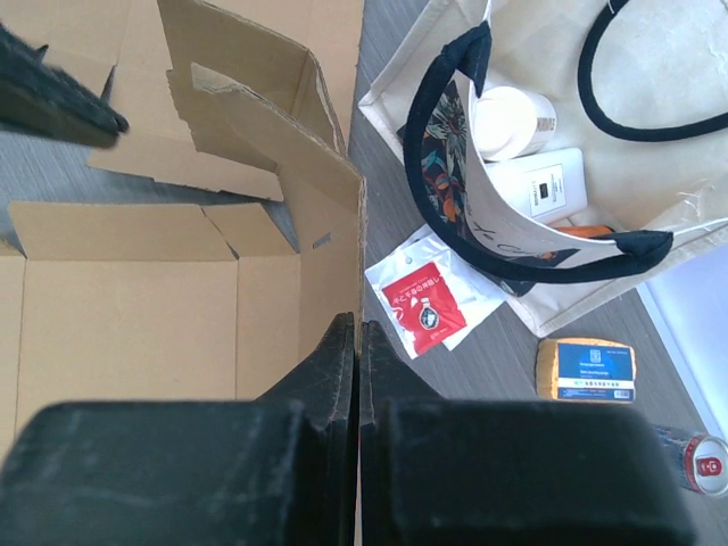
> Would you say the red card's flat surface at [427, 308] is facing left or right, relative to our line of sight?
Right
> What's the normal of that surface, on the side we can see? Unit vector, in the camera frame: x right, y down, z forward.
(0.19, -0.09, -0.98)
